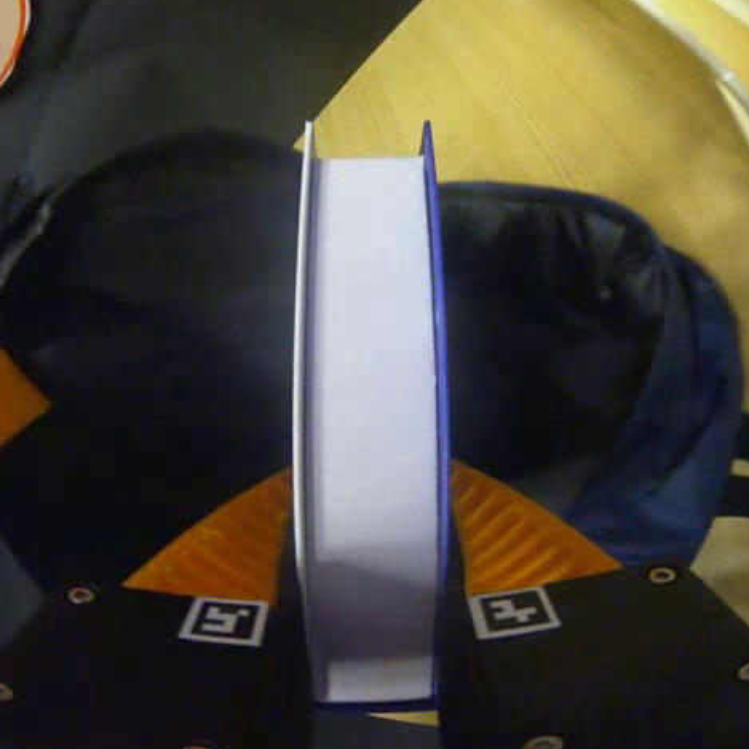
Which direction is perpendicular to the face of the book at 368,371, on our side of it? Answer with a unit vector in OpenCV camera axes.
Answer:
x=0.04, y=-0.11, z=-0.99
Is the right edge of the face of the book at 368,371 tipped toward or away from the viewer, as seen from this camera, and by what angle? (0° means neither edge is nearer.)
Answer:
Away by 1 degree
